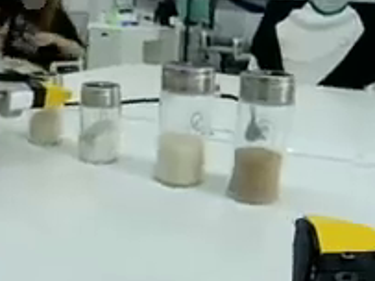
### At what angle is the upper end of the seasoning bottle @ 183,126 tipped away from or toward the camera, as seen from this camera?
toward the camera by 15 degrees

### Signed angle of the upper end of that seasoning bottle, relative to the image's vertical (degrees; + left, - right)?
-5

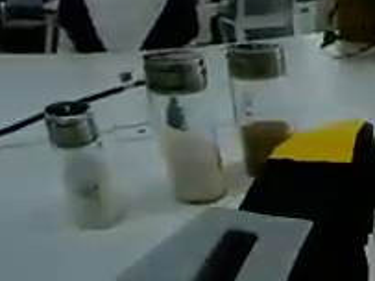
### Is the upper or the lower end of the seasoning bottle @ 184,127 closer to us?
the upper end

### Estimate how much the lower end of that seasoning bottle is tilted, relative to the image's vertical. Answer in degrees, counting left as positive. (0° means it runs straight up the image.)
-11

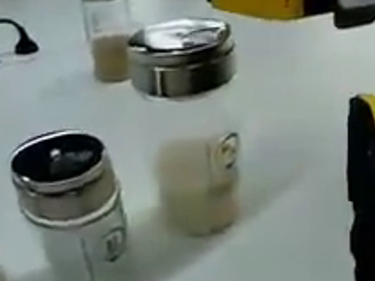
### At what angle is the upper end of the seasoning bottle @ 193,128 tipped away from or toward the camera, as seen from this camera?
toward the camera by 35 degrees

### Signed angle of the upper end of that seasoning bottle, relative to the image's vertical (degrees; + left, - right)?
5

